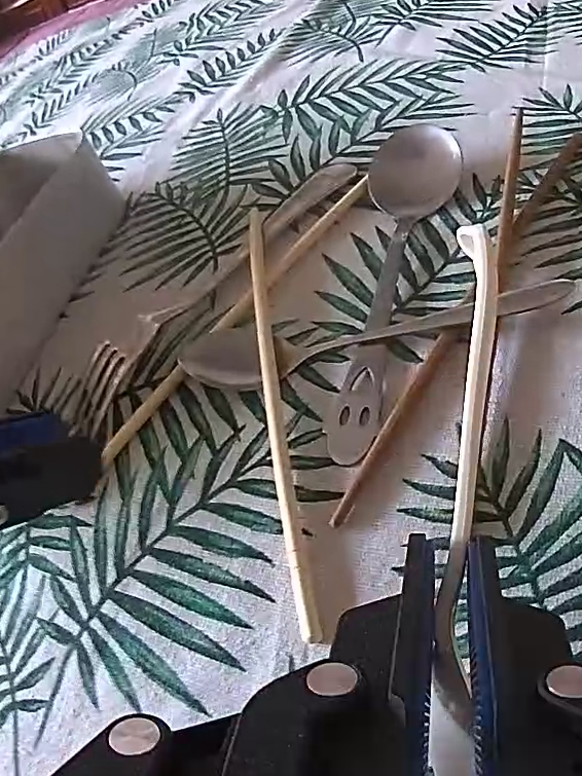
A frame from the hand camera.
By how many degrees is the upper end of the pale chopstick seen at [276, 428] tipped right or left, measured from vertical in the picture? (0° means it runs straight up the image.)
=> 8 degrees left
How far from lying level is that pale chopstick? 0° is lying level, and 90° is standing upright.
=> 3 degrees
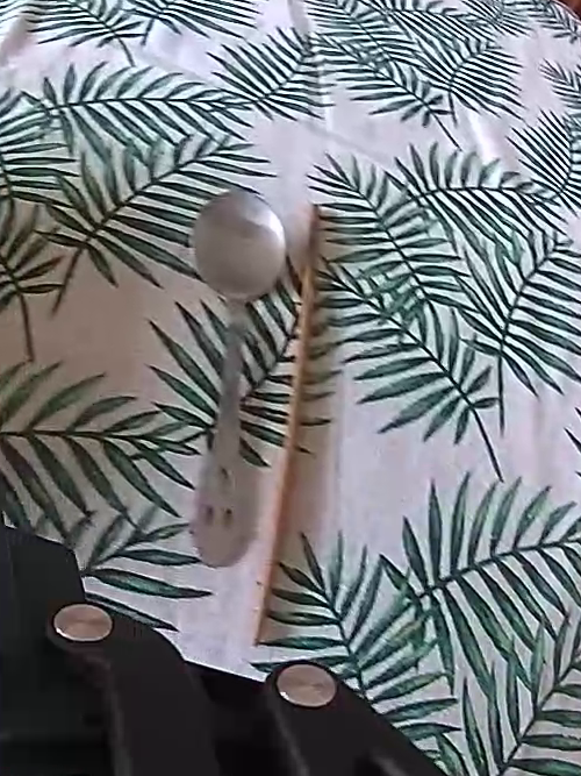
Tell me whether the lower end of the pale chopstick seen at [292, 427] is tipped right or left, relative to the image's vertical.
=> left
